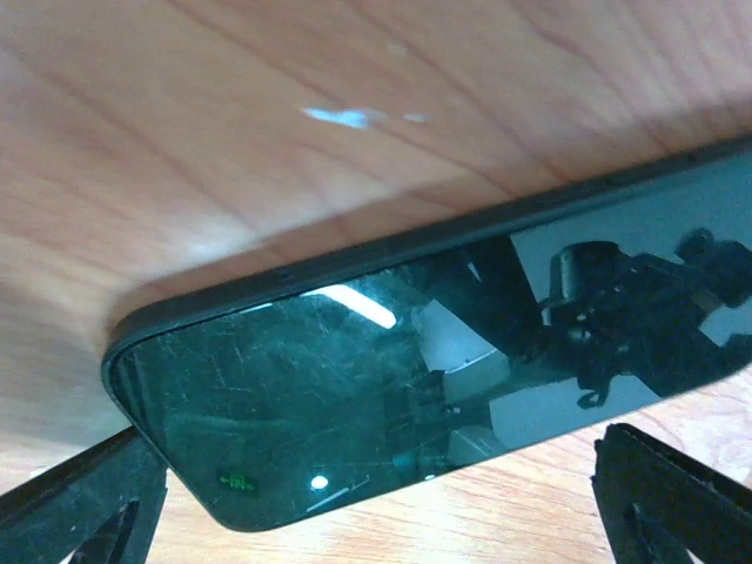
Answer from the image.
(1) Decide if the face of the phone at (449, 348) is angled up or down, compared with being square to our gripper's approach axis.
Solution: Down
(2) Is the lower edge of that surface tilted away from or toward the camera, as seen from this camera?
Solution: Away from the camera
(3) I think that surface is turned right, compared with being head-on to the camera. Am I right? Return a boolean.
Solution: True
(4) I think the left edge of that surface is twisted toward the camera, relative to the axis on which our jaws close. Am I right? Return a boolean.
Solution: True
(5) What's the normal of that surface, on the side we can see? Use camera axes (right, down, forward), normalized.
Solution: x=0.24, y=0.52, z=-0.82
